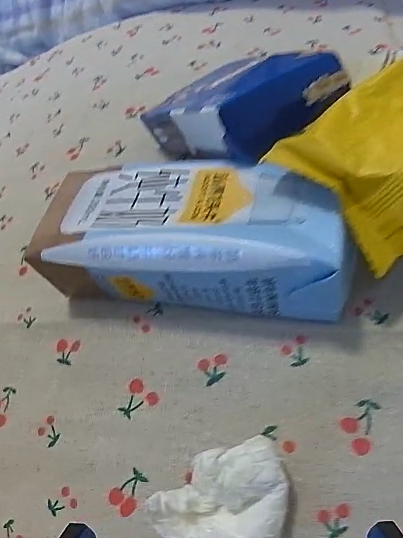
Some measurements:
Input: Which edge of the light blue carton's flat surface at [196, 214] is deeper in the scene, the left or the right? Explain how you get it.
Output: Normal (right, down, forward): [-0.27, -0.57, -0.78]
Result: Left
